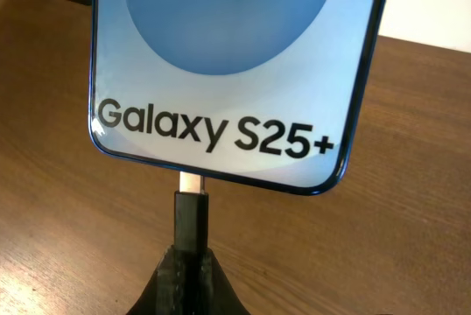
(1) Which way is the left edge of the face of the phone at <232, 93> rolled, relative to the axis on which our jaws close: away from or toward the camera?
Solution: away
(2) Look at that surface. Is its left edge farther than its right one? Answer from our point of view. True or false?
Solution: true
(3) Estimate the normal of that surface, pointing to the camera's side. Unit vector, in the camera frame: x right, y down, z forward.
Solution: x=-0.13, y=0.17, z=-0.98
